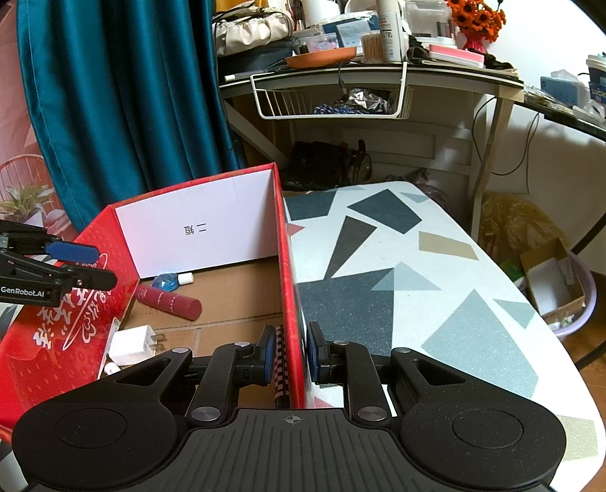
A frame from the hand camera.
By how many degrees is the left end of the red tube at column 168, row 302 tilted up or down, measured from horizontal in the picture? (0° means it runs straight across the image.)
19 degrees up
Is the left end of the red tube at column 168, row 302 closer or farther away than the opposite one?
farther away
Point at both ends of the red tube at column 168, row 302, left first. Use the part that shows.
column 135, row 290 and column 201, row 313
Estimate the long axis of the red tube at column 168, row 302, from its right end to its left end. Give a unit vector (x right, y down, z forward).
(-0.94, -0.13, 0.32)
